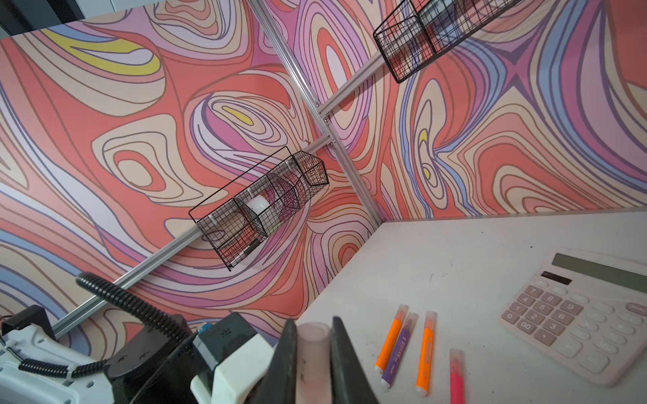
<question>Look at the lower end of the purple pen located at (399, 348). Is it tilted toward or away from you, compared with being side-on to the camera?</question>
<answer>Toward</answer>
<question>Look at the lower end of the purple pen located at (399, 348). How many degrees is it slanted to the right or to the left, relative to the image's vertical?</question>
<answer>21° left</answer>
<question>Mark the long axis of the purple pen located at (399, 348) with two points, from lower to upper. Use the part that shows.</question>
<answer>(384, 387) and (413, 312)</answer>
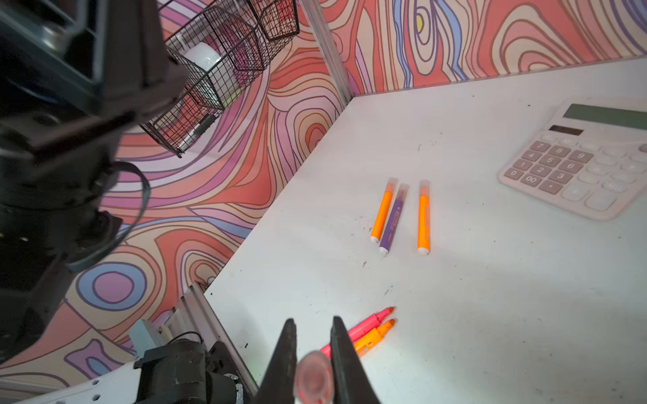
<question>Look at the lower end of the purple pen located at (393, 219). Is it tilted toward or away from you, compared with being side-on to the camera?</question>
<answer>Toward</answer>
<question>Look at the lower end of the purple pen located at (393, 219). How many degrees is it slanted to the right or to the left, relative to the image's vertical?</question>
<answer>18° left</answer>
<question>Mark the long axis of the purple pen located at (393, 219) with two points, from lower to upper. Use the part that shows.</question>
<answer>(382, 253) and (404, 184)</answer>
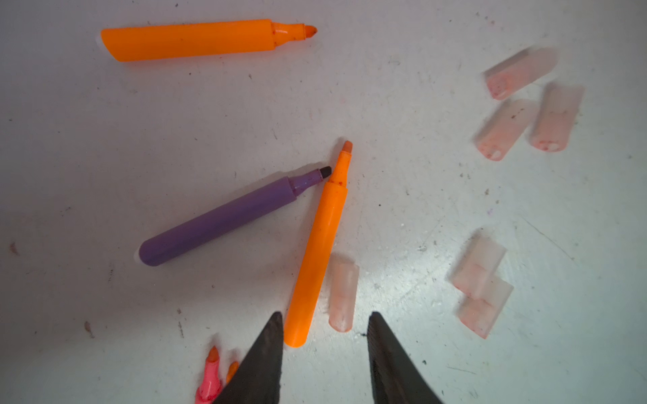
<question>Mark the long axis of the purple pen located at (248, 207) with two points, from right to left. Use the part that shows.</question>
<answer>(331, 168) and (140, 259)</answer>
